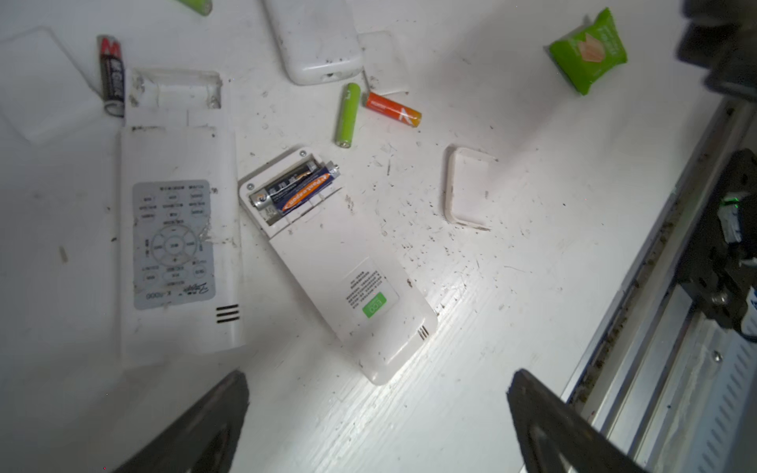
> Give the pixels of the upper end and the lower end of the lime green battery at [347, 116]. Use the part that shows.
[355, 83] and [340, 147]
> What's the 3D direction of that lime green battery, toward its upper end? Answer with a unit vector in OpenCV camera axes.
(0.19, -0.97, 0.17)
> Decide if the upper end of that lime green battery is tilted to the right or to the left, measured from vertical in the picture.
right
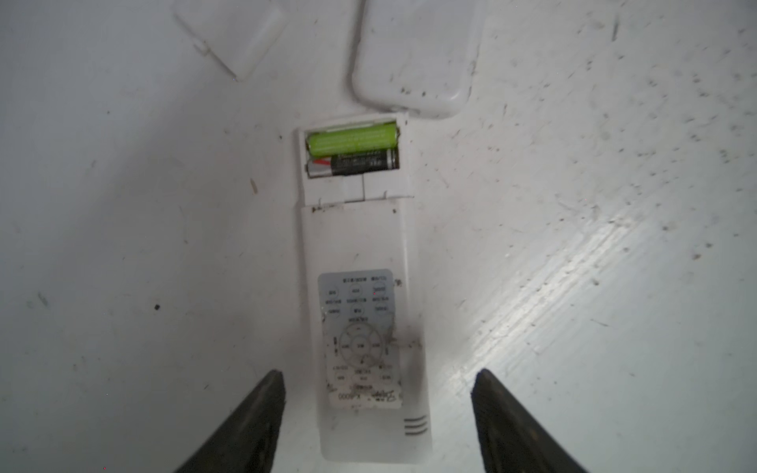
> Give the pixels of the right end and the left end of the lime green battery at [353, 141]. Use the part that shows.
[397, 134] and [307, 148]
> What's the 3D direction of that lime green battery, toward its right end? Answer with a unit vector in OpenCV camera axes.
(0.98, -0.08, -0.19)
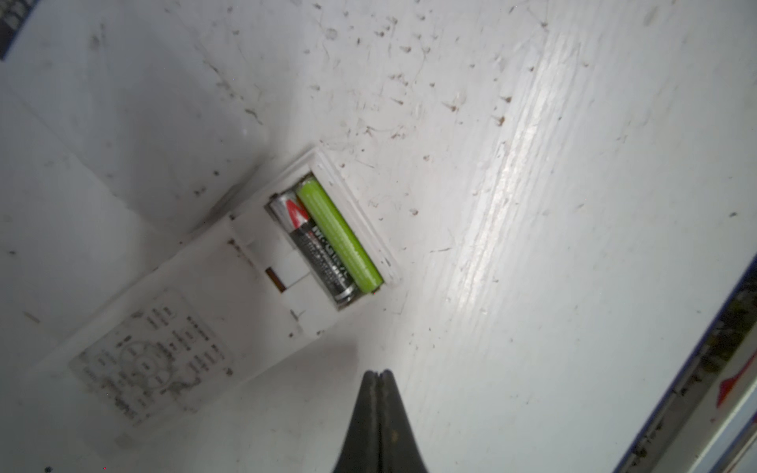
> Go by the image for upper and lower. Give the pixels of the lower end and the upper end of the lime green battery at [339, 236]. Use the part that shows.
[375, 289] and [301, 180]
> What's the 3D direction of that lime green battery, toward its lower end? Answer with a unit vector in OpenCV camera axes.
(0.56, 0.81, 0.19)
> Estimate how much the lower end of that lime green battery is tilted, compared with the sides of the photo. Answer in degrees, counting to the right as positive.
34
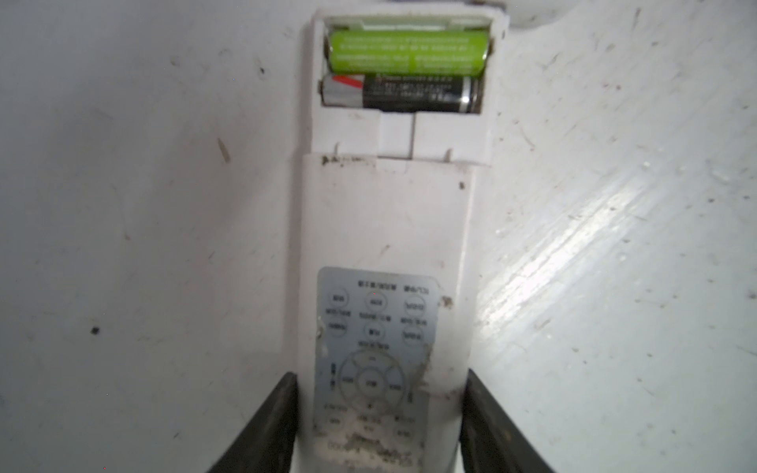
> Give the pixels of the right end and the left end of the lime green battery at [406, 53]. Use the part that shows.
[487, 55] and [328, 51]
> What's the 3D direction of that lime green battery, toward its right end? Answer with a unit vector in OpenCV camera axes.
(0.98, 0.11, -0.14)
